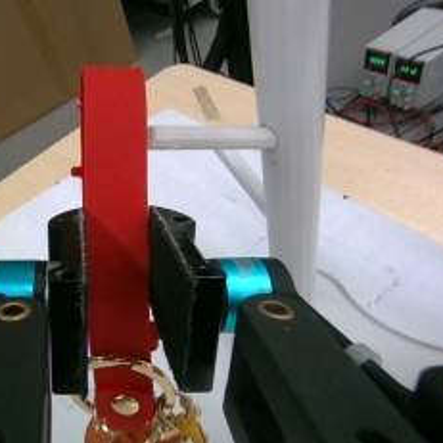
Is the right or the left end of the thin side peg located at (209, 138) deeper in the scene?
Right
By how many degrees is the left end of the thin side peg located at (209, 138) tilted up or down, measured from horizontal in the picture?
0°
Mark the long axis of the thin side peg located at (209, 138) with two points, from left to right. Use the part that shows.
(148, 138) and (276, 137)
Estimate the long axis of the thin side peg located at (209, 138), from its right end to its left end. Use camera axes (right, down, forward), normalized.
[-0.85, 0.05, -0.52]
